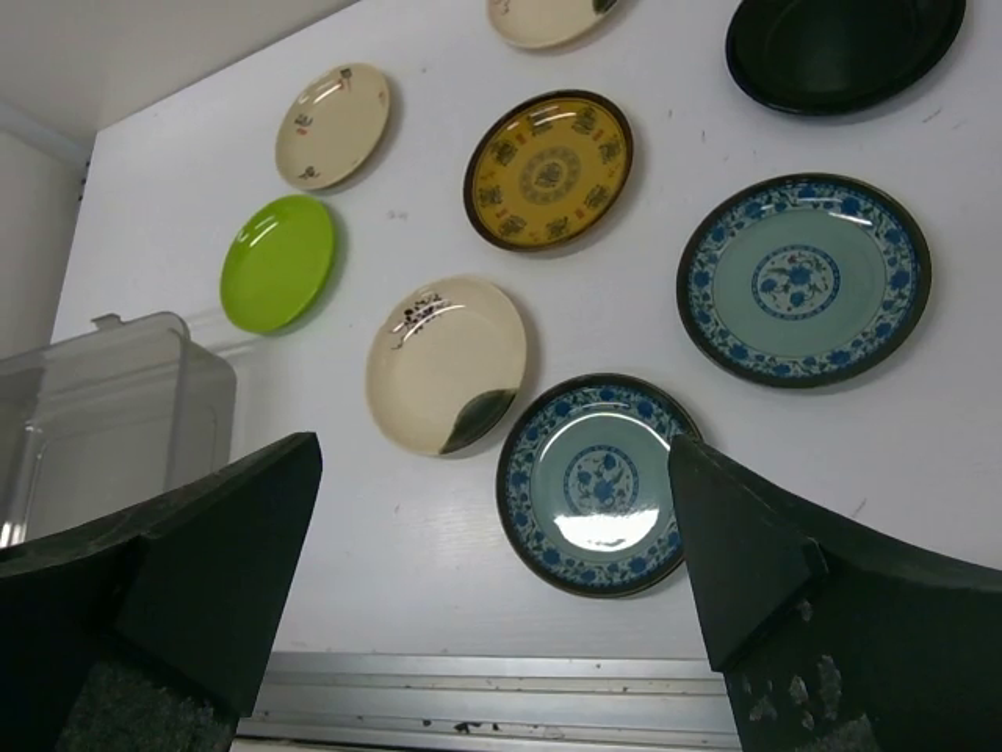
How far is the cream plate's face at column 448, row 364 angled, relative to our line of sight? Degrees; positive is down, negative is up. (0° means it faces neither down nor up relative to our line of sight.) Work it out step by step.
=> Normal (right, down, forward): [-0.44, -0.26, -0.86]
Result: -19
